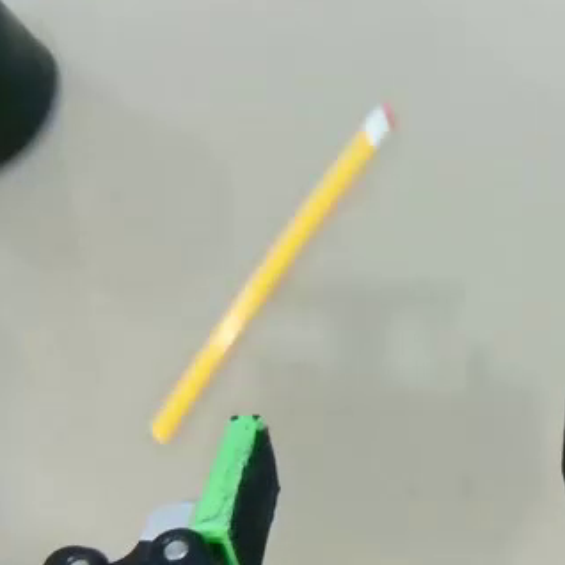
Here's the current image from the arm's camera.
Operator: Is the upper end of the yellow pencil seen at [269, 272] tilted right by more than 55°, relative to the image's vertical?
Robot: No
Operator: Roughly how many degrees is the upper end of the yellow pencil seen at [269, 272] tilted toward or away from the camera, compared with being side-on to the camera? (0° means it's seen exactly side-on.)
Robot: Away from the camera by 3°
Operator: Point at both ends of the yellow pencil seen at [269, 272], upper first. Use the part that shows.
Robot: [389, 111] and [155, 438]
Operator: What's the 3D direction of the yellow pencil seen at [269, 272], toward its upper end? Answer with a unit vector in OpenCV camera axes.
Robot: (0.58, -0.81, 0.05)
